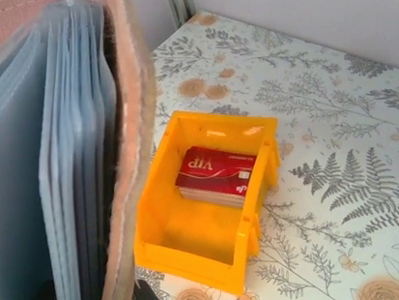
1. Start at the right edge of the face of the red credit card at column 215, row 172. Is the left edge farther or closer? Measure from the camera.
Farther
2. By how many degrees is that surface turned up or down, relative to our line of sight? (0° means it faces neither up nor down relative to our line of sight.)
31 degrees up
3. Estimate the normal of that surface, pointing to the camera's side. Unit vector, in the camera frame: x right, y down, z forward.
[-0.21, -0.56, -0.80]
